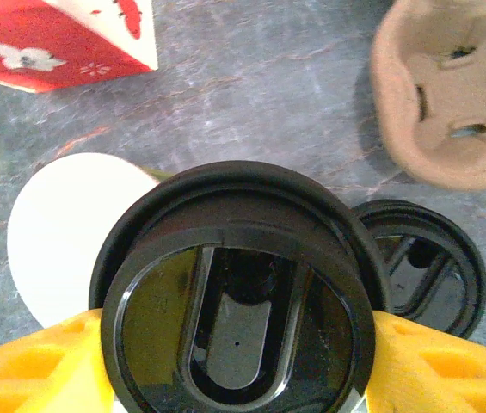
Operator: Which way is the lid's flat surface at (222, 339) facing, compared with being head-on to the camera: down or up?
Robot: down
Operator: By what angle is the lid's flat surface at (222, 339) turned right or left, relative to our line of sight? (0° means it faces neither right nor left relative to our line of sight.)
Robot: 3° left
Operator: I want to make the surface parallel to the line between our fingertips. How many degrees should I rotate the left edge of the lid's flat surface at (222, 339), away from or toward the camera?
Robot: 0°
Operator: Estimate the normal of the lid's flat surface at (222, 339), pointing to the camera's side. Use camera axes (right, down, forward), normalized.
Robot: [0.00, 0.19, -0.98]
